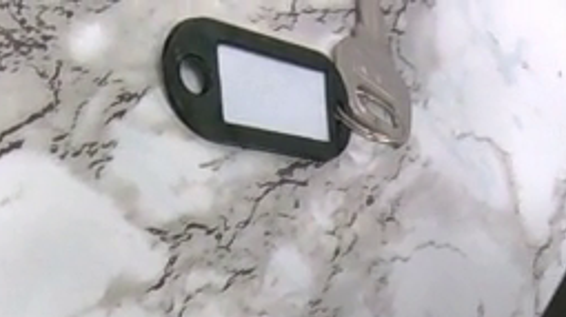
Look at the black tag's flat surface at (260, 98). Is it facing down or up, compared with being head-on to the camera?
Up
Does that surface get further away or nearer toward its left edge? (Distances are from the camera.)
Nearer
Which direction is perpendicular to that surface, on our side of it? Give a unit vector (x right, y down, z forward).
(0.67, -0.24, -0.70)
